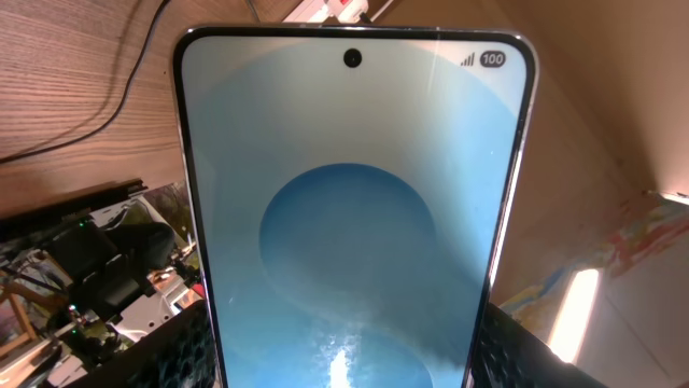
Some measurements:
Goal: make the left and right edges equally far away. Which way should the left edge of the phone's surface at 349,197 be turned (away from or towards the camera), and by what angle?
0°
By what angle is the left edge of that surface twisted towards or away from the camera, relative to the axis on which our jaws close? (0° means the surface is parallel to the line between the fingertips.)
1° away from the camera
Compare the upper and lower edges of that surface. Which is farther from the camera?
The lower edge
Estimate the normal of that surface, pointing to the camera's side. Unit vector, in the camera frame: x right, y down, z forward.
(-0.02, 0.33, -0.94)
